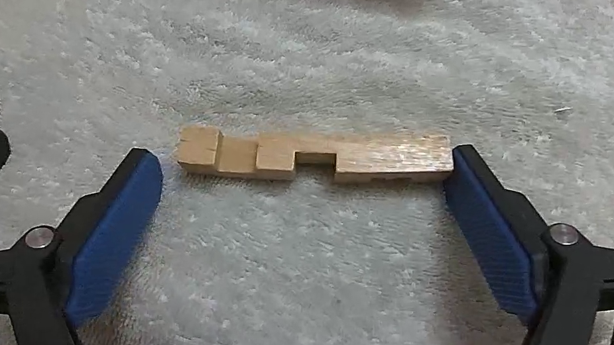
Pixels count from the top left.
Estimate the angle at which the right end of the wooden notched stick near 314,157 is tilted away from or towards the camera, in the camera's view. Towards the camera by 4 degrees
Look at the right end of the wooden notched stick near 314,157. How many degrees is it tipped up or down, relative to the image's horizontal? Down by 1 degree
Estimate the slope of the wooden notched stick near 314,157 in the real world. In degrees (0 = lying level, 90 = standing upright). 1 degree
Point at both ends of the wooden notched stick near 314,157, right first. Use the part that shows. 452,156 and 176,149
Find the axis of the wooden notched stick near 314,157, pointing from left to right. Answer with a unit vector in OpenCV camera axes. (1.00, 0.03, -0.07)
